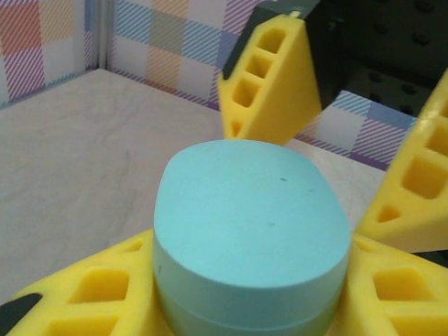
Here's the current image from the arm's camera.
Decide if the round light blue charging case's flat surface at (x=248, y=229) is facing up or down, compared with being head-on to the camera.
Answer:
up
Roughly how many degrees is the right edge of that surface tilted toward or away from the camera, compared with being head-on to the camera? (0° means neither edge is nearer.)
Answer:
6° away from the camera
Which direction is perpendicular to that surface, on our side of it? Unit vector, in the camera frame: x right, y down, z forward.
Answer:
x=0.04, y=-0.83, z=-0.55
